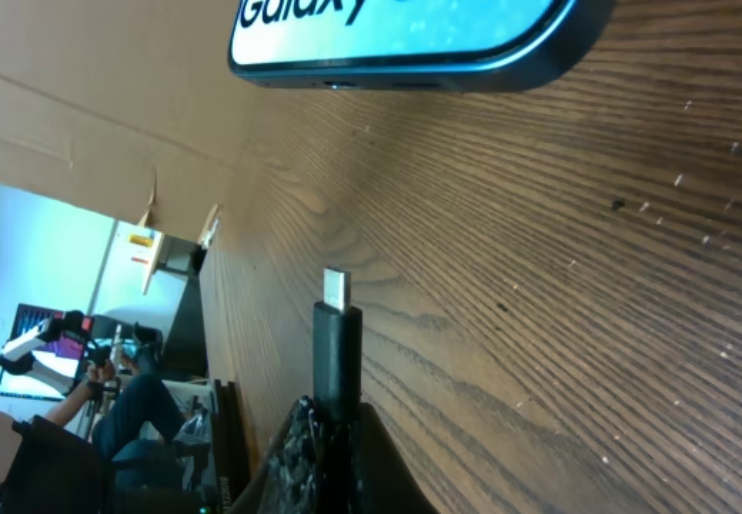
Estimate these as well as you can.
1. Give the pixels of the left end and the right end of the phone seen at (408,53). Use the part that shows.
(228,57) and (605,50)
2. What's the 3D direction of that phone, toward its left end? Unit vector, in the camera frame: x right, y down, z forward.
x=-0.68, y=-0.29, z=0.67
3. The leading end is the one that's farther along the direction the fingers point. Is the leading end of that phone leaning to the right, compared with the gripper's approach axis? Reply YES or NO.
NO
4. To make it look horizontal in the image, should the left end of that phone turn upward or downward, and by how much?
Turn it 1 degree upward
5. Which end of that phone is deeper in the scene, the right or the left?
The left end
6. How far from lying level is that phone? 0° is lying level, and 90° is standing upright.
20 degrees
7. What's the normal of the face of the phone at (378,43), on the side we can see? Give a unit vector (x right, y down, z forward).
x=-0.70, y=-0.08, z=-0.71
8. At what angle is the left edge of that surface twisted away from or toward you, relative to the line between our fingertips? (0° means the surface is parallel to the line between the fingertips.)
47 degrees away from me
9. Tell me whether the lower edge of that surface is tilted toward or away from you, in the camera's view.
Toward me
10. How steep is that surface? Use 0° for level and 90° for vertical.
20 degrees
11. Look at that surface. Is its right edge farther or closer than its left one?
Closer
